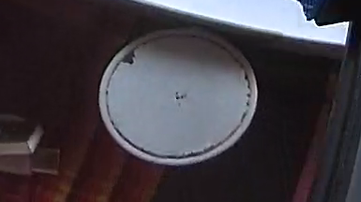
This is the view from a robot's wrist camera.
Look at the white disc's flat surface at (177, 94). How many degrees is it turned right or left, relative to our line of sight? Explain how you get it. Normal (right, down, forward): x=0.04, y=0.07, z=-1.00
Result: right by 2 deg
